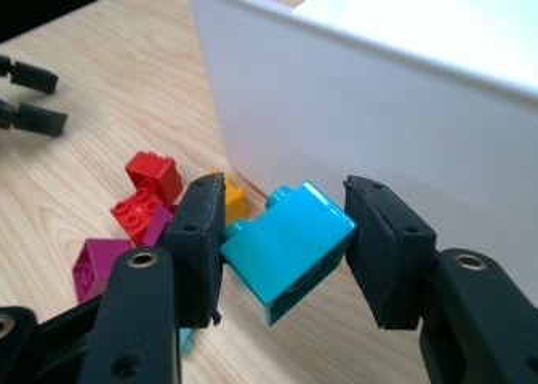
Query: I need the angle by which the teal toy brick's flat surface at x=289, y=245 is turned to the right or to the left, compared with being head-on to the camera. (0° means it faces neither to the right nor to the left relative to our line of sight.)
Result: Left by 1 deg.
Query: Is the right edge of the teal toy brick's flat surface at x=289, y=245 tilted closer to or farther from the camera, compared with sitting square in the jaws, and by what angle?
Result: Closer by 6 deg.
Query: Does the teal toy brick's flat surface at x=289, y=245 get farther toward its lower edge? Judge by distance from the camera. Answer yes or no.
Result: No.
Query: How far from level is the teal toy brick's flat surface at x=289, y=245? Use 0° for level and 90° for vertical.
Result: 4 deg.
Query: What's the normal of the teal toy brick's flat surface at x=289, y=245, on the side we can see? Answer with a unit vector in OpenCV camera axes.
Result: (-0.07, -0.57, -0.82)
